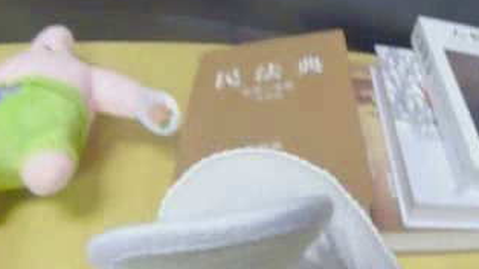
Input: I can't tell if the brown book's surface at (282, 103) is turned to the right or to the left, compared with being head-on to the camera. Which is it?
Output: to the left
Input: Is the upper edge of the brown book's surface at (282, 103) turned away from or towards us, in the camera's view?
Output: away from us
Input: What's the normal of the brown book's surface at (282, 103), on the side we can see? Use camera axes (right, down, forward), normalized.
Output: [-0.24, -0.72, -0.65]
